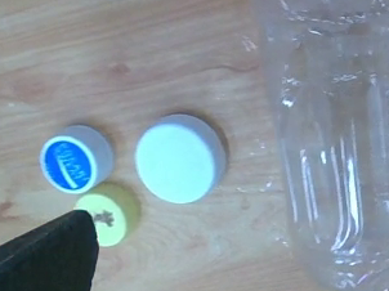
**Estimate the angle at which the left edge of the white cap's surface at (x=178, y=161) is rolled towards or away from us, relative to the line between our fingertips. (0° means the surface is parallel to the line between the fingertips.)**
12 deg away from us.

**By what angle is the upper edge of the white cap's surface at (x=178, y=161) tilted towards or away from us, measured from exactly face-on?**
22 deg towards us.

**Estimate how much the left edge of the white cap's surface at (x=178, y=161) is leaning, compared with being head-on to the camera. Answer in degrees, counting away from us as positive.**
24

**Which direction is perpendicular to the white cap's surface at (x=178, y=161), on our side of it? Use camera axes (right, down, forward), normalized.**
x=-0.36, y=0.32, z=-0.88

